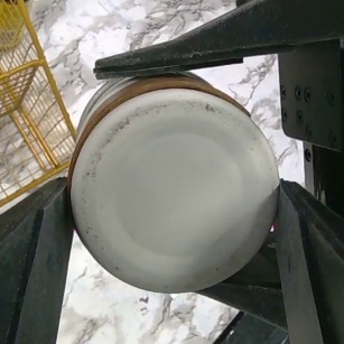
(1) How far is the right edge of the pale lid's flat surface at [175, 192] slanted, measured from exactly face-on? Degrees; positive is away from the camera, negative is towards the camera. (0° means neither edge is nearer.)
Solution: 8
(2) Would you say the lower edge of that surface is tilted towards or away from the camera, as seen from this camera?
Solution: Away
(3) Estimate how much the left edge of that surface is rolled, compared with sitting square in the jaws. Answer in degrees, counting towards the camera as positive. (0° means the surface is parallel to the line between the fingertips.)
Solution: 10
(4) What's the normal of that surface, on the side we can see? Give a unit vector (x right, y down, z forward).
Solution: (0.13, 0.22, -0.97)
